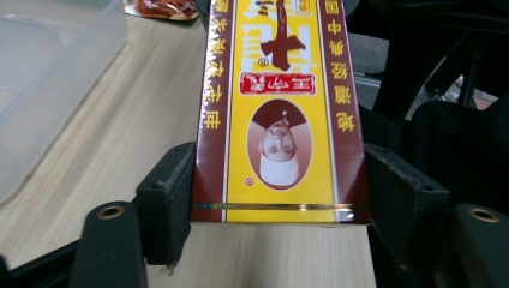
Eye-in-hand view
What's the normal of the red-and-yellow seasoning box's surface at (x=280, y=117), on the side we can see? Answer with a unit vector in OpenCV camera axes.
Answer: [-0.01, -0.36, -0.93]
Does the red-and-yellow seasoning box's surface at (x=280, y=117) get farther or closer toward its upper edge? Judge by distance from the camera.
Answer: Farther
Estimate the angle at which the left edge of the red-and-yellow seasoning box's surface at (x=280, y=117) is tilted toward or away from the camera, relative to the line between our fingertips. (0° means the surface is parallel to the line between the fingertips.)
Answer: 1 degree away
